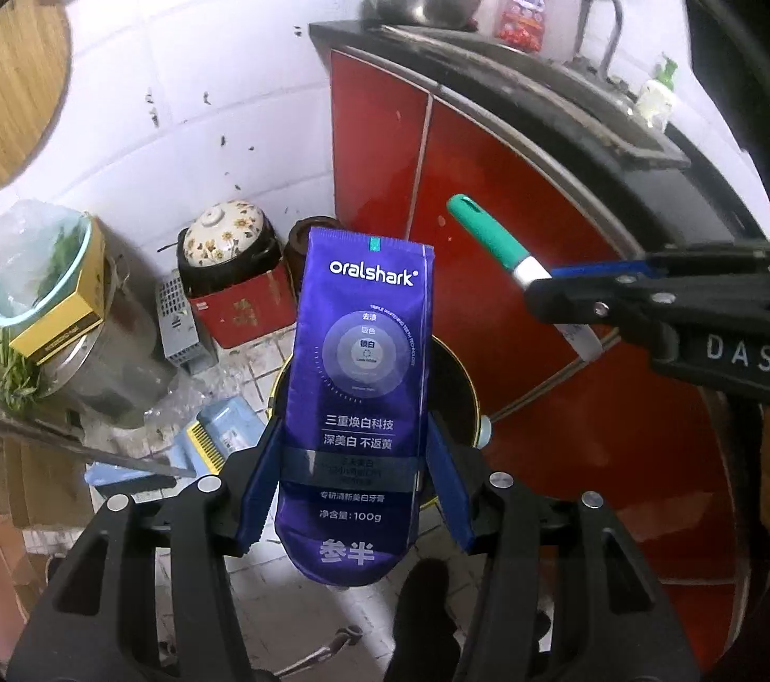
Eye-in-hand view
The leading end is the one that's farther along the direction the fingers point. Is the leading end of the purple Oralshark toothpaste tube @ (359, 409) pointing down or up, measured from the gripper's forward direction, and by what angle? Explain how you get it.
Ends: upper (377, 231); lower (337, 585)
Axis, lower to upper (right, down, forward): x=0.09, y=-0.96, z=0.27
Fingers: x=-0.11, y=-0.27, z=0.96
Result: 59 degrees up
